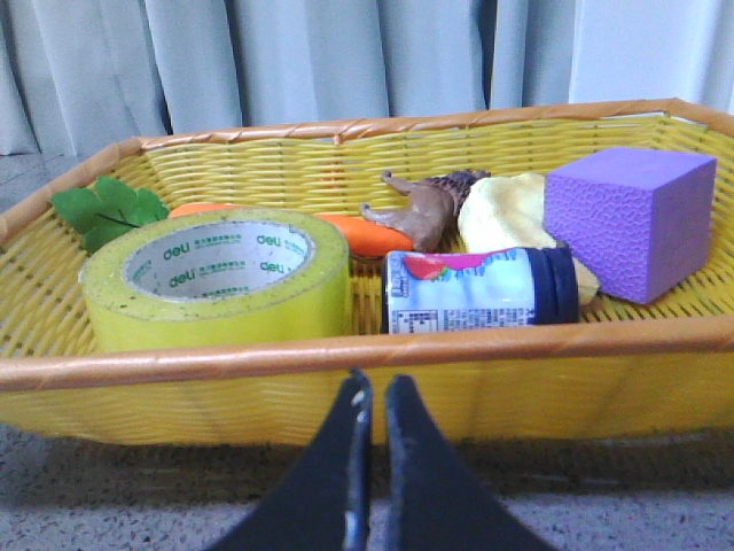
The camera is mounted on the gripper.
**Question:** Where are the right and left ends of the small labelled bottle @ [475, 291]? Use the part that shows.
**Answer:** [577, 287] and [380, 295]

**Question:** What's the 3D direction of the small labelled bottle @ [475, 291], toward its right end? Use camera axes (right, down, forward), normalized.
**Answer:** (1.00, -0.05, -0.05)

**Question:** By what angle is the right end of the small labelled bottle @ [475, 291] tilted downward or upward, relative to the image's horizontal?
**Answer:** Upward by 3 deg

